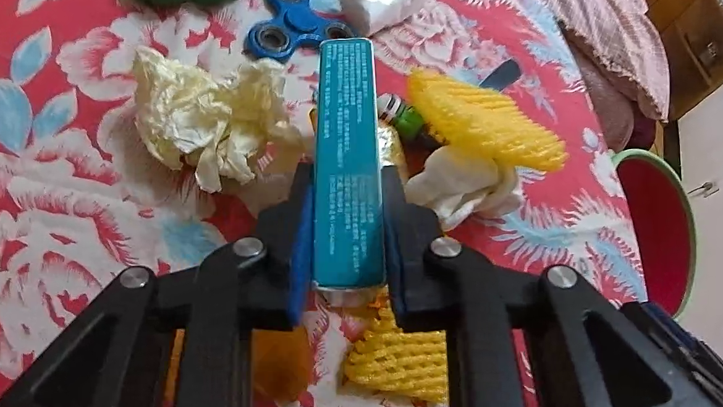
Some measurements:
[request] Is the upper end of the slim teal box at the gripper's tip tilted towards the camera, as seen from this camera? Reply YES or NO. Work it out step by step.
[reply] Ends: upper (349,38); lower (345,304)
Axis, lower to upper (right, down, forward): x=-0.01, y=-0.95, z=0.30
Result: NO
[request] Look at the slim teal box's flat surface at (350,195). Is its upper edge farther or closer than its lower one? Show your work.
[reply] Normal (right, down, forward): x=0.01, y=-0.30, z=-0.96
Result: farther
